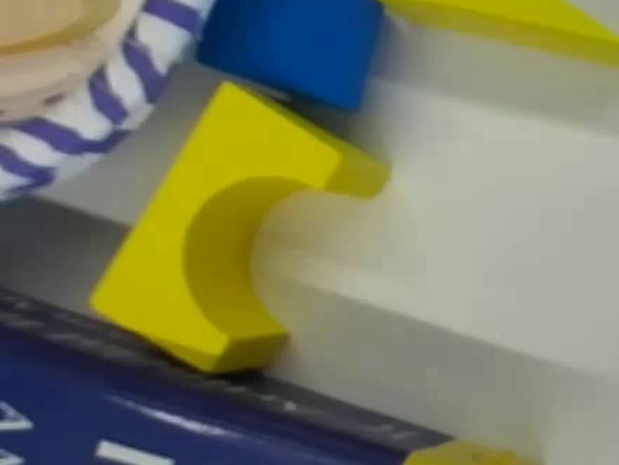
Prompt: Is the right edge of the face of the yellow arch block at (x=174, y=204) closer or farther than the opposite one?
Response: closer

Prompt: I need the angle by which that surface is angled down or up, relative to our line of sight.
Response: 4° up

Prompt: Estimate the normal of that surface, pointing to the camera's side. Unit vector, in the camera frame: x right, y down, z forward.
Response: [-0.36, -0.06, -0.93]

